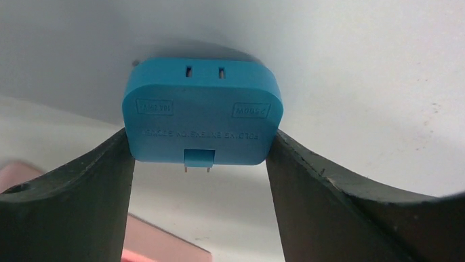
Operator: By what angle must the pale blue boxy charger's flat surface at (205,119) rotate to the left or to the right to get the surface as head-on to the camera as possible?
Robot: turn it 2 degrees left
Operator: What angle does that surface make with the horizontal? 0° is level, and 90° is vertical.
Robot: 3 degrees
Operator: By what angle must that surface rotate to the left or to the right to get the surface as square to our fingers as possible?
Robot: turn it 1 degree left
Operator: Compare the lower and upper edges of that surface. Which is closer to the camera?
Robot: upper
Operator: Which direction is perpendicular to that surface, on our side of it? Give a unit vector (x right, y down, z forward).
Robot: (0.10, 0.72, -0.69)
